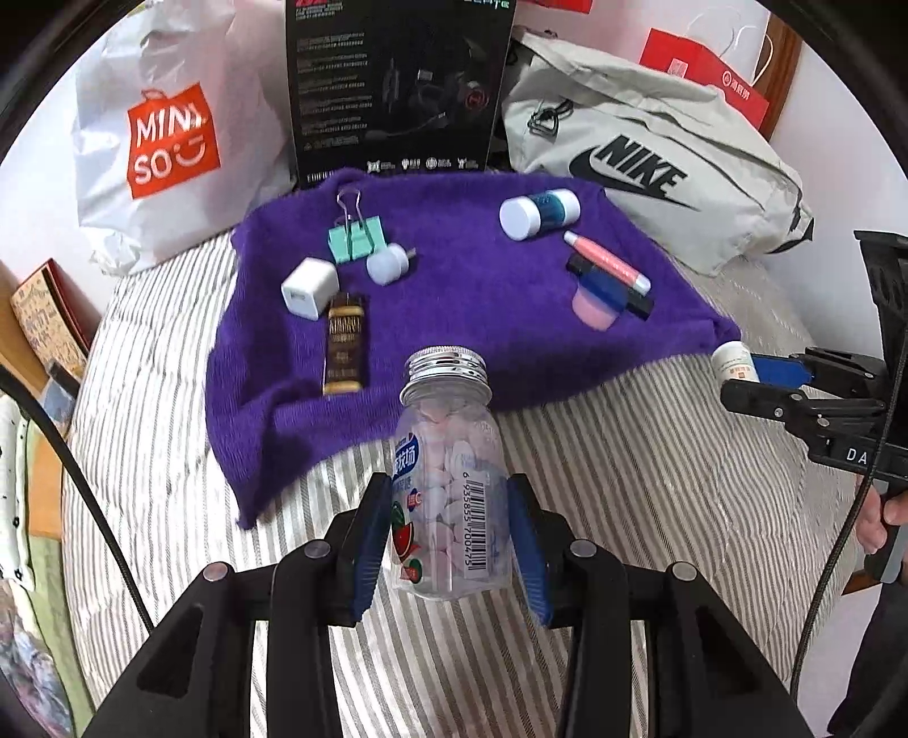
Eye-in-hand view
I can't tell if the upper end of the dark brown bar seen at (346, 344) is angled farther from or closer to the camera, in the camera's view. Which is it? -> farther
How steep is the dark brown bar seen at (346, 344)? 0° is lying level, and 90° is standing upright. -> 1°
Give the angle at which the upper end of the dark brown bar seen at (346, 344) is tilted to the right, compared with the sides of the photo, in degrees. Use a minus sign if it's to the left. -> 1
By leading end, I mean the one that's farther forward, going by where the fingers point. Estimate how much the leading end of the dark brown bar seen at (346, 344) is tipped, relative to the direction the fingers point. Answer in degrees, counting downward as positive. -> -47
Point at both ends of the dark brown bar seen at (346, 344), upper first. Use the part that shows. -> (348, 292) and (346, 395)
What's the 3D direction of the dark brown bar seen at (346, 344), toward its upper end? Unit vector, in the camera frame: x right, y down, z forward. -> (-0.16, -0.84, 0.52)
